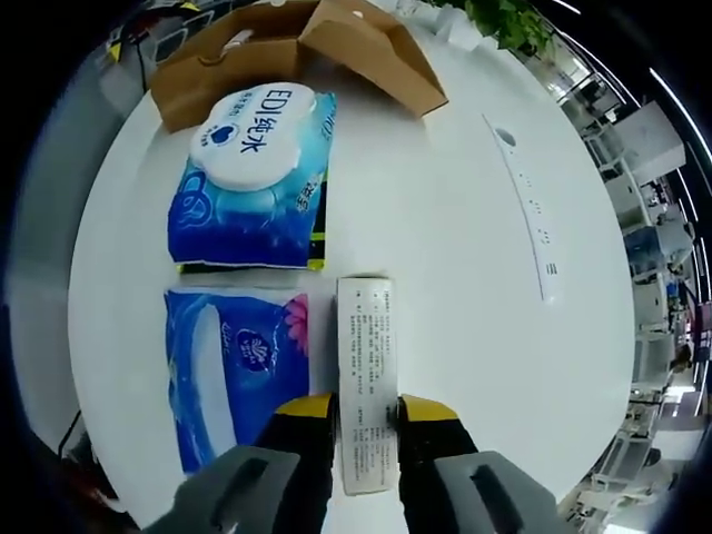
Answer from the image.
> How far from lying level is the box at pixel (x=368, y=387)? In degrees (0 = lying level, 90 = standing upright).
4°
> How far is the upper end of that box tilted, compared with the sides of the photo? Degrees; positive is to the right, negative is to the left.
0
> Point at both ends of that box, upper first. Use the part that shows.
(x=368, y=277) and (x=368, y=494)
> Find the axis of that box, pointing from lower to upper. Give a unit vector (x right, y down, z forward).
[0.01, -0.95, 0.32]
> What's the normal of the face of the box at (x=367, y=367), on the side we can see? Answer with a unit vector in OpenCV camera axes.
[0.03, -0.32, -0.95]
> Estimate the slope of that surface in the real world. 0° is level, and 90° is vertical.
9°
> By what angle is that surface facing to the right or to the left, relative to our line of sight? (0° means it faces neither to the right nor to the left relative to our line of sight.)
right by 5°
